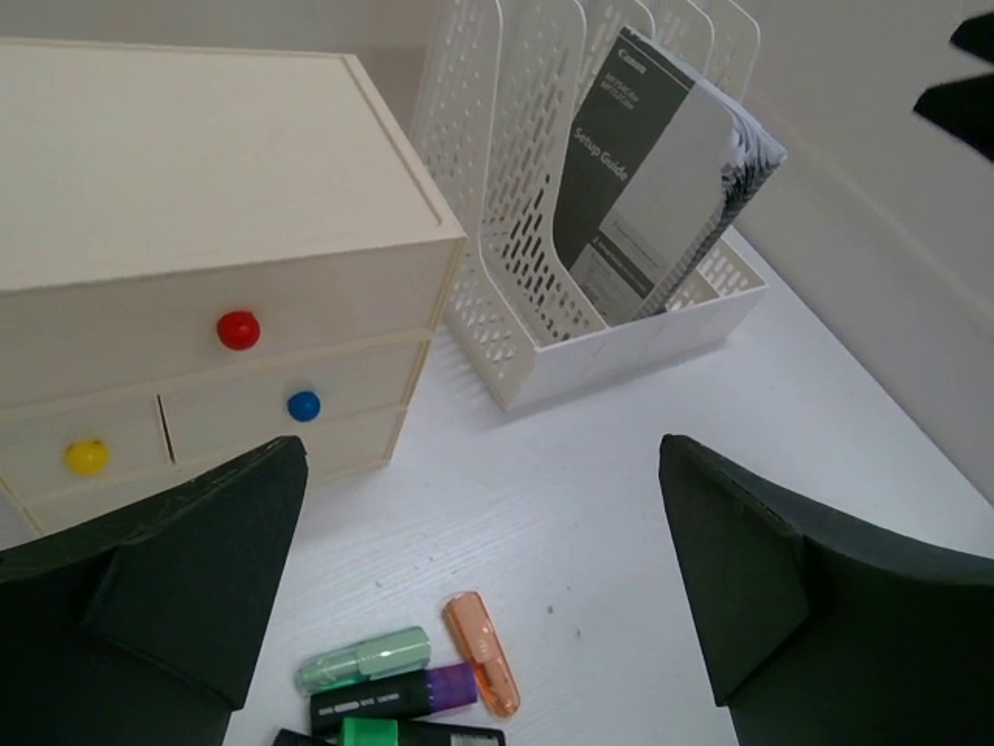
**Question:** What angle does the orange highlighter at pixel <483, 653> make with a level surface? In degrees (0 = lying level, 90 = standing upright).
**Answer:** 2°

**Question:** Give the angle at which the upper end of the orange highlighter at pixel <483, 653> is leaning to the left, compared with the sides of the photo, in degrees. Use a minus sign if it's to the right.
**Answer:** 24

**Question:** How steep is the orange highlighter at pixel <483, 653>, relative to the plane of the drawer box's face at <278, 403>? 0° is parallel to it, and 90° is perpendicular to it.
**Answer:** 88°

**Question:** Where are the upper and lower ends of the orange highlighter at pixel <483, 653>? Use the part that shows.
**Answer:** <457, 595> and <511, 715>

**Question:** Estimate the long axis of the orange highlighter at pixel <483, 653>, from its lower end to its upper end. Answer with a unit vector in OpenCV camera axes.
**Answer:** (-0.44, -0.80, 0.42)

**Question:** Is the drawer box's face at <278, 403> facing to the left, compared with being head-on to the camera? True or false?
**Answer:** false

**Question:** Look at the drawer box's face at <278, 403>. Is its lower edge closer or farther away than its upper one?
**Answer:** farther away

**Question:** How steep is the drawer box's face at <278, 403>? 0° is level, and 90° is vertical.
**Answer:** 89°

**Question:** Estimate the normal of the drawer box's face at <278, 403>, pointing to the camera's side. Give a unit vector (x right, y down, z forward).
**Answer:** (0.45, 0.77, -0.45)

